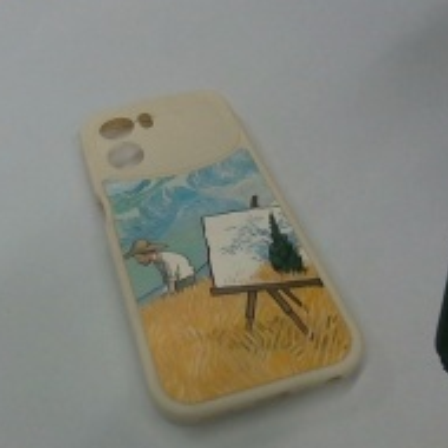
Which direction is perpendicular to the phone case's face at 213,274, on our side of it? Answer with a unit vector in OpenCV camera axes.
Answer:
[0.03, -0.64, -0.77]
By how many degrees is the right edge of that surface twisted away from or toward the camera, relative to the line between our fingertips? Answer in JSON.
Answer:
{"direction": "toward", "degrees": 5}
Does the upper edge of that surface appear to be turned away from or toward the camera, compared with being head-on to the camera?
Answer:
Away
